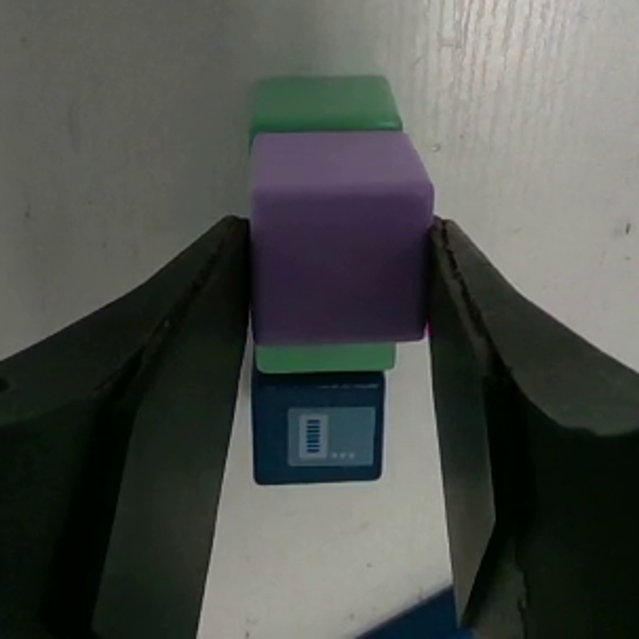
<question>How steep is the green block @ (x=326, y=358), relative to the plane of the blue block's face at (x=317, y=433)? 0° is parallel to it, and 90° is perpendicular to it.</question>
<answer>0°.</answer>
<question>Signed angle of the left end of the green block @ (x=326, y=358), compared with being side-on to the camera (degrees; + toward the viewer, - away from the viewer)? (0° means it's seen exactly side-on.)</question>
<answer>1</answer>
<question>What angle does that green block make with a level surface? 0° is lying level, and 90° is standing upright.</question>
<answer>0°.</answer>
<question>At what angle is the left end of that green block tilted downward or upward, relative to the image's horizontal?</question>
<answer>Down by 2°.</answer>
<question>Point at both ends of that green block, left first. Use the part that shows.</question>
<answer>(x=256, y=360) and (x=395, y=356)</answer>
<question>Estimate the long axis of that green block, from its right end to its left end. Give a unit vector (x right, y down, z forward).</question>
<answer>x=-1.00, y=0.02, z=-0.01</answer>
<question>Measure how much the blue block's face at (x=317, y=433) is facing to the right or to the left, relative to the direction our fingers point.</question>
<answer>Right by 5°.</answer>
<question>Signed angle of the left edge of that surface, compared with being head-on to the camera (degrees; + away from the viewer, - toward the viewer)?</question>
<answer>-1</answer>
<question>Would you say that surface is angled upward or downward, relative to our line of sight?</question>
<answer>Down.</answer>
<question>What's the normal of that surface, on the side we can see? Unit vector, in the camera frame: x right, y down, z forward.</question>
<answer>x=0.02, y=0.51, z=-0.86</answer>
